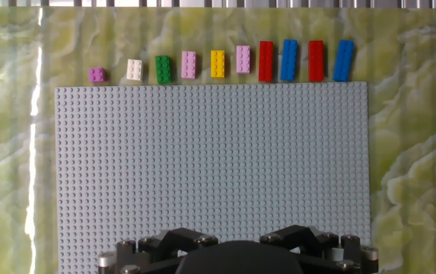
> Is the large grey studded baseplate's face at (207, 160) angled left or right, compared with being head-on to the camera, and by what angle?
Left by 5 deg.
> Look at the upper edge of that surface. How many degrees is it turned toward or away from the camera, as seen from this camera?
Toward by 4 deg.
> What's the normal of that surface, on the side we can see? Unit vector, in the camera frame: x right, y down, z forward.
(-0.06, 0.00, -1.00)
